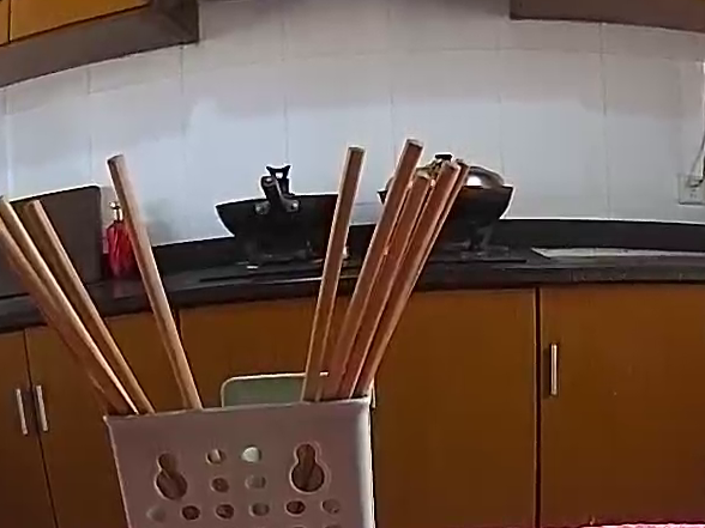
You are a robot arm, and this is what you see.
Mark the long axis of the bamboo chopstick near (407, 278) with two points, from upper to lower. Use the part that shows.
(459, 159) and (356, 398)
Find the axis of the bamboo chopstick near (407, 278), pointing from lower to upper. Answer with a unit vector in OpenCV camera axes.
[0.32, -0.86, -0.39]
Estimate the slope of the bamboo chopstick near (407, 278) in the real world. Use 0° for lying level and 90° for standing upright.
59 degrees
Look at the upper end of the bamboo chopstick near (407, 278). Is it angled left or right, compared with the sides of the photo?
right
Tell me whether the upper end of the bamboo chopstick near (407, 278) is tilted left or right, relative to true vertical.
right
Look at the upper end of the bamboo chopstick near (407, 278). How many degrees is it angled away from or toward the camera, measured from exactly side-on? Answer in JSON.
{"direction": "toward", "degrees": 23}
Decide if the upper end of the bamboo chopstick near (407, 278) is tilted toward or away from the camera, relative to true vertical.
toward
